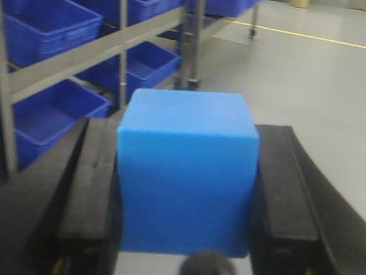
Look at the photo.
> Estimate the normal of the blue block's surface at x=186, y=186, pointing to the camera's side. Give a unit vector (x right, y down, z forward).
x=0.00, y=0.51, z=-0.86
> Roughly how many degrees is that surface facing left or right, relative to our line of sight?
0°
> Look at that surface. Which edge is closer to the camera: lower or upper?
the upper edge
